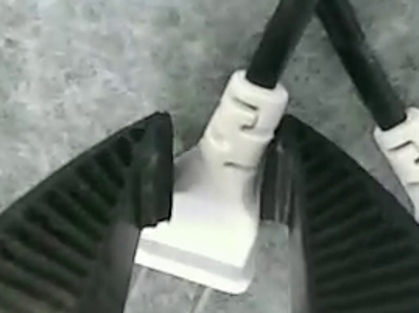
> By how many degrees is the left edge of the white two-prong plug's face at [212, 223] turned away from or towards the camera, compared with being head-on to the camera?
away by 4 degrees
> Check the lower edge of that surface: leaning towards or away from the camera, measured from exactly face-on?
away
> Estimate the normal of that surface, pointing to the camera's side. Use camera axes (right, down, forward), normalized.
[-0.06, 0.42, -0.91]
